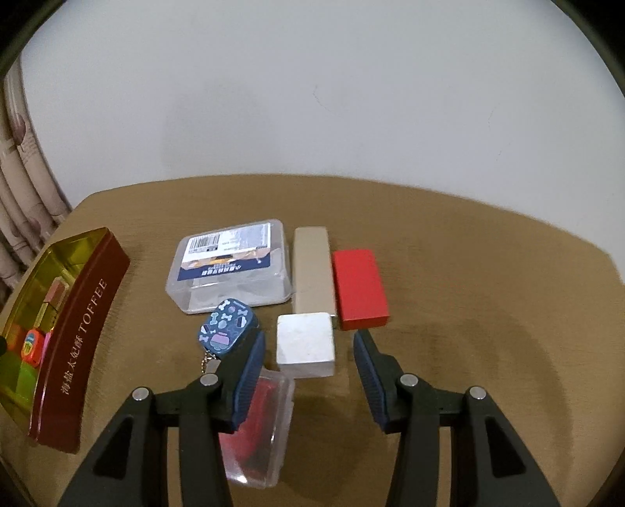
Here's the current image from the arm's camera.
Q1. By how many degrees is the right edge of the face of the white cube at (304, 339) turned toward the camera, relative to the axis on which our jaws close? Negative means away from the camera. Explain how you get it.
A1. Normal (right, down, forward): x=-0.06, y=-0.67, z=-0.74
Line between the fingertips: x=1.00, y=0.00, z=0.02
Result: 4

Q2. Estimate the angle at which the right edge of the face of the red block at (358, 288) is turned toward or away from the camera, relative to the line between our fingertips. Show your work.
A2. Normal (right, down, forward): x=-0.07, y=-0.68, z=-0.73
Line between the fingertips: x=1.00, y=0.00, z=0.02
Result: toward the camera by 5°

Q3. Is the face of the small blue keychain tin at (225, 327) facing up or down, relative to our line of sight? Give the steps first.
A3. Normal (right, down, forward): x=-0.04, y=-0.68, z=-0.74
Result: up

